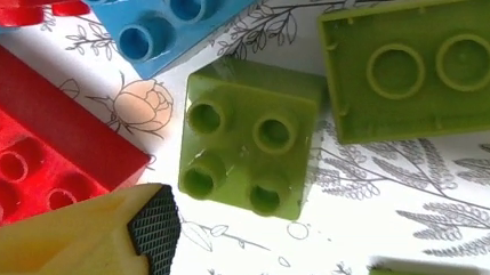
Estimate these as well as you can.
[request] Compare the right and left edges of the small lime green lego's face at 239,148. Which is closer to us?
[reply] right
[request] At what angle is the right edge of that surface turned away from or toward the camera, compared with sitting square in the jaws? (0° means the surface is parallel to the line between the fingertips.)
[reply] 7 degrees toward
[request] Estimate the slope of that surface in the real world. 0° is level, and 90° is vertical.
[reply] 4 degrees
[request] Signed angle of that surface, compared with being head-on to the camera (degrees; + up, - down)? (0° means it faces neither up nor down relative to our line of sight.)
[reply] -23
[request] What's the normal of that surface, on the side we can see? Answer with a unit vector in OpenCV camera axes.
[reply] x=-0.31, y=0.35, z=-0.88
